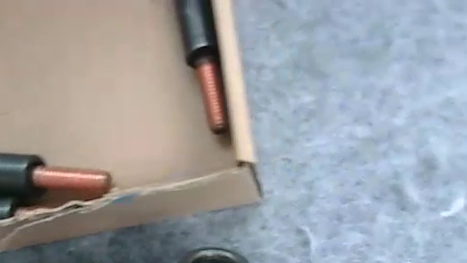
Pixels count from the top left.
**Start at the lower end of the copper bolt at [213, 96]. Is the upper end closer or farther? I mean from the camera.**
farther

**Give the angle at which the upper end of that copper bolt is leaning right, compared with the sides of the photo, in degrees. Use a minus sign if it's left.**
-11

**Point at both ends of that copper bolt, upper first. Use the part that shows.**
[205, 57] and [220, 133]

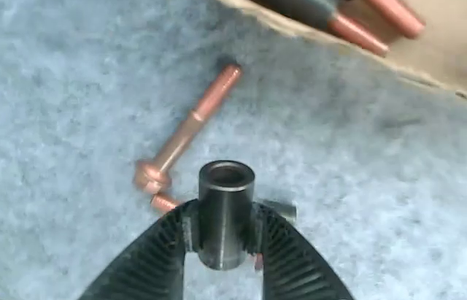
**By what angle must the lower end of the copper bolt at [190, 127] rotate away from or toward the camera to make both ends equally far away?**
turn it toward the camera by 15°

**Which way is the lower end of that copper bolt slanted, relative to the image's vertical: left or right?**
left

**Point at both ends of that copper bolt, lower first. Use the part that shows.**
[141, 189] and [237, 65]

